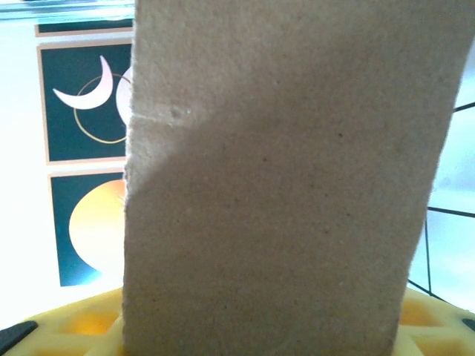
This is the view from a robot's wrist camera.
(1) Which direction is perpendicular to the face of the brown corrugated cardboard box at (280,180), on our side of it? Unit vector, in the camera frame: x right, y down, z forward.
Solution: (-0.07, 0.06, -1.00)
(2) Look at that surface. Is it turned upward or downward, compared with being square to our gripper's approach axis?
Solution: Up.
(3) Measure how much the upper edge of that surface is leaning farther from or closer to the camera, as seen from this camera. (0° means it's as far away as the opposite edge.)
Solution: 4 degrees closer.
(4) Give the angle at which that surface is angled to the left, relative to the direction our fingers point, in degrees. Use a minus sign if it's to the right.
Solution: 3
